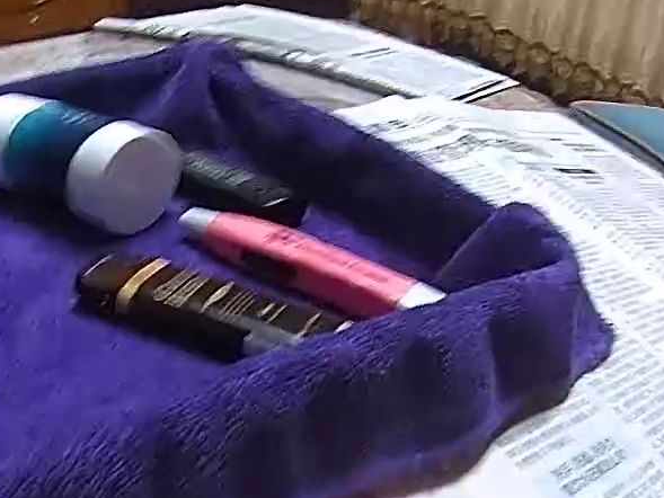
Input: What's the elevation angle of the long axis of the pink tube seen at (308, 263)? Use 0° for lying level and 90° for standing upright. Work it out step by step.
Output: Ends: left (180, 216); right (433, 318)
Axis, right to left (right, down, forward): x=-0.88, y=-0.34, z=0.32
Up: x=0.19, y=-0.86, z=-0.48
Result: 2°
